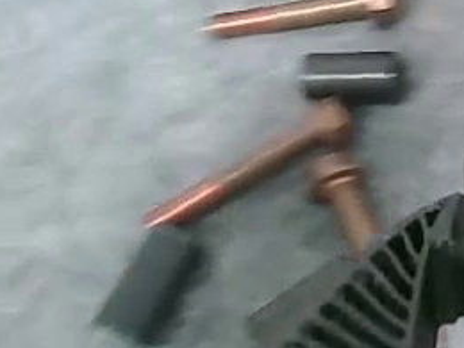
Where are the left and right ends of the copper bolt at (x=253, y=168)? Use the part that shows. (x=149, y=231) and (x=347, y=111)
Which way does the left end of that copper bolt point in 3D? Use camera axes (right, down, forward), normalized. (-0.81, 0.52, 0.29)
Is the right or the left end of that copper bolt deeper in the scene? the left end
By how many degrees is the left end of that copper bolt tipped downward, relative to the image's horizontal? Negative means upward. 31
